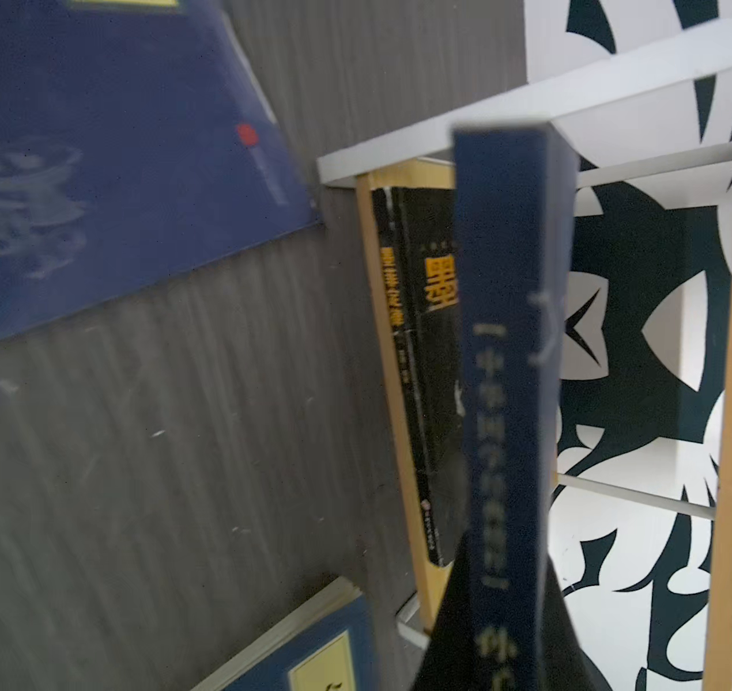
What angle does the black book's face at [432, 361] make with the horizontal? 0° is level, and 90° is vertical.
4 deg
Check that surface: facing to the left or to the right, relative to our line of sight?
right
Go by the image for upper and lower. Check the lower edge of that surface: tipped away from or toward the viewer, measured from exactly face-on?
away
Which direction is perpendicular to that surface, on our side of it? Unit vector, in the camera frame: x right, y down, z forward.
[0.57, 0.11, -0.81]
